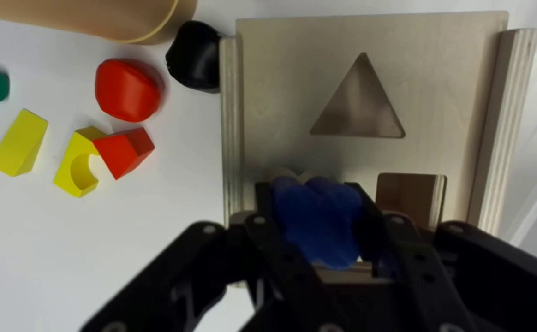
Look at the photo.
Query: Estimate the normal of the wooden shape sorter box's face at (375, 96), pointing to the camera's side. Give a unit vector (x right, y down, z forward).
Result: x=-0.04, y=0.32, z=-0.95
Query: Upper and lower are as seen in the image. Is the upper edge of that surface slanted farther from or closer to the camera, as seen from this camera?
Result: Closer
